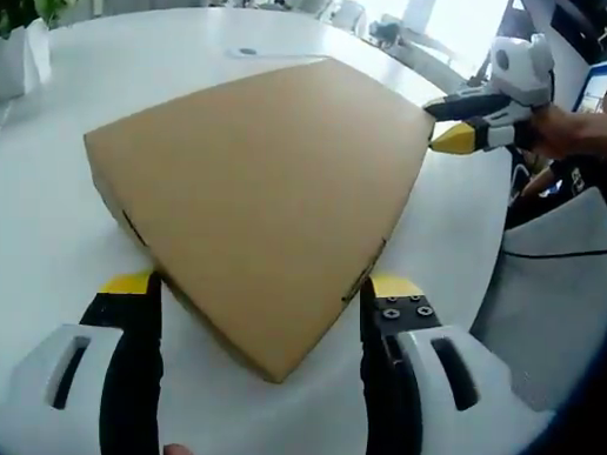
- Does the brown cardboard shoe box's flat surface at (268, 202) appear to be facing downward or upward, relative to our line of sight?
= up
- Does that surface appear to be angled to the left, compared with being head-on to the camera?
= nope
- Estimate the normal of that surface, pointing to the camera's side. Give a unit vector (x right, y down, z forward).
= [0.34, -0.50, -0.80]
